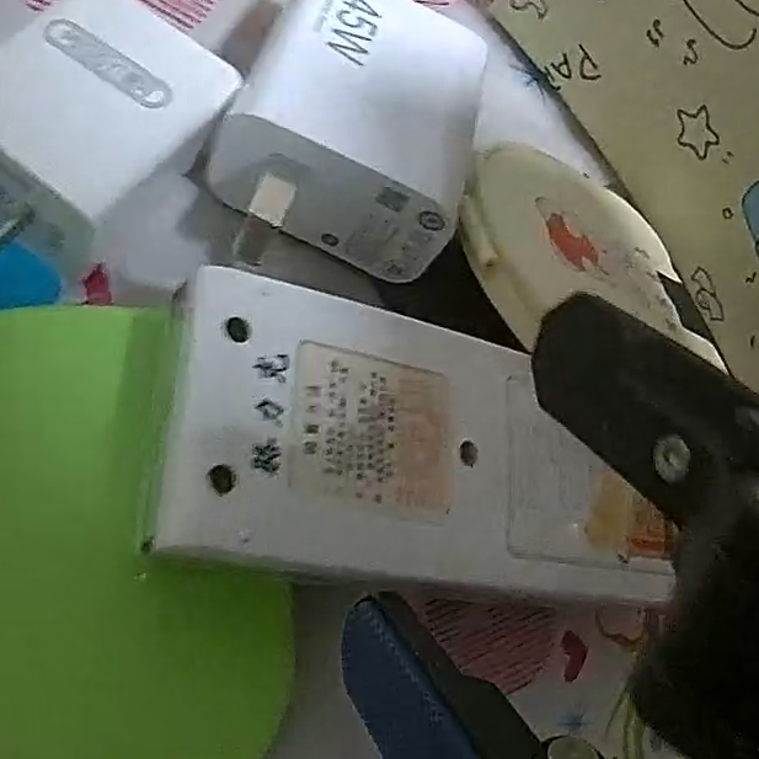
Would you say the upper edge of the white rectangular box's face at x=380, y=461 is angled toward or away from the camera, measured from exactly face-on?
Away from the camera

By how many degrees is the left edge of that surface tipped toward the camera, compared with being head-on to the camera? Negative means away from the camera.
33

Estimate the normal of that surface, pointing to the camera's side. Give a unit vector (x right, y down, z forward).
x=0.53, y=-0.27, z=-0.80

